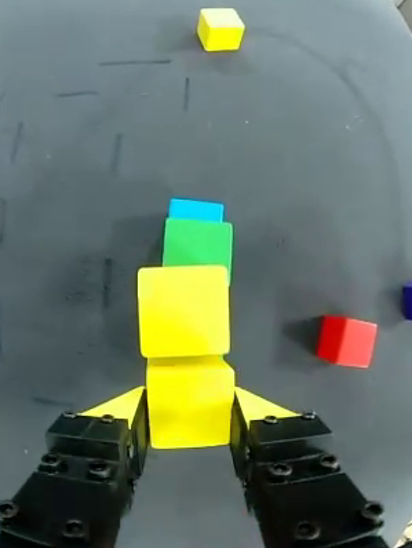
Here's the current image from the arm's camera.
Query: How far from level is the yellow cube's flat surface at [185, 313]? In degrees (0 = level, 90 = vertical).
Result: 1 degree
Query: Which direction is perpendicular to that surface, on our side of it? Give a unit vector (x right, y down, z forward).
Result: x=0.11, y=-0.05, z=-0.99
